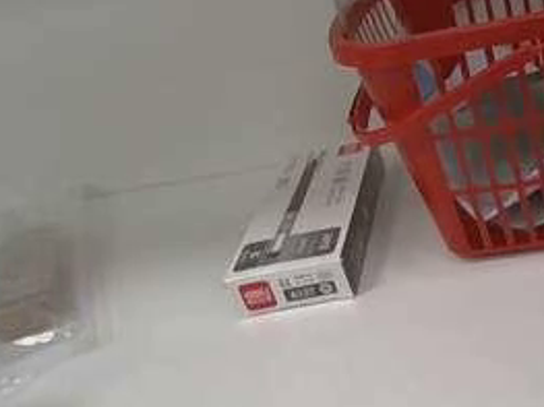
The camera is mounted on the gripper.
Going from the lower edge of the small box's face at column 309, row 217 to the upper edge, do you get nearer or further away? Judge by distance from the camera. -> further away
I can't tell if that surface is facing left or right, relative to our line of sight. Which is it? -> left
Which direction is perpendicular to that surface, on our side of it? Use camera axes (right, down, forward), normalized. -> [-0.34, -0.86, -0.38]
